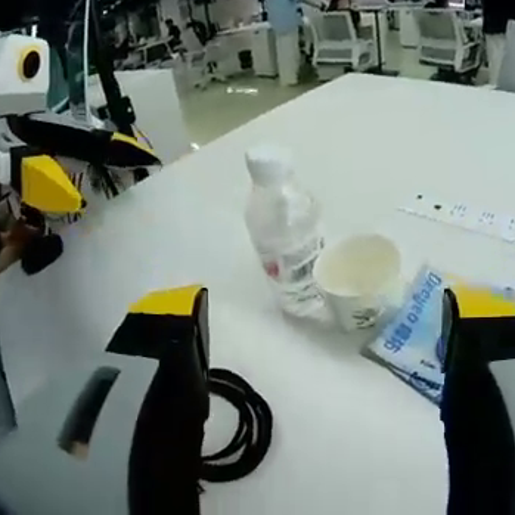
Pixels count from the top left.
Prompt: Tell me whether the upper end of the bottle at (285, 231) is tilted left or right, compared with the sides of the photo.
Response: Left.

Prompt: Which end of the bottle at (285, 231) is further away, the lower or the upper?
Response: Lower.

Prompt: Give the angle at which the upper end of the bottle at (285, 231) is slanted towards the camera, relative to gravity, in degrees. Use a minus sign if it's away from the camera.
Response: -8

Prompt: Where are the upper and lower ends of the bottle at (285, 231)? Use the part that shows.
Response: (267, 144) and (305, 317)

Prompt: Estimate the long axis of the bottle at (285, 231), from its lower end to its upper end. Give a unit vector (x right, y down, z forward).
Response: (-0.22, -0.78, -0.58)

